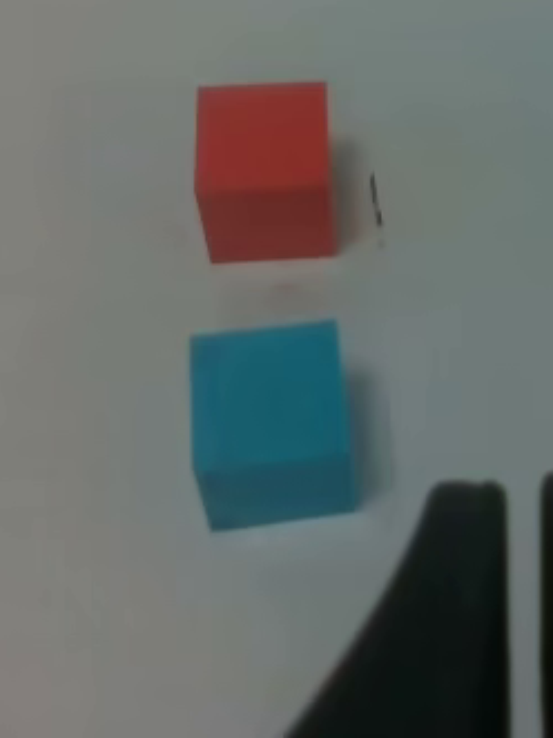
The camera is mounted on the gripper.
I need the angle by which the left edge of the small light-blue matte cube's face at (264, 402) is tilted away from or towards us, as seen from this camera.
away by 6 degrees

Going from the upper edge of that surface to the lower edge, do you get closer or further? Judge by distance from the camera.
closer

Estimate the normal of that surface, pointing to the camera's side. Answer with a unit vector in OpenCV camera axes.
x=-0.09, y=-0.49, z=-0.86

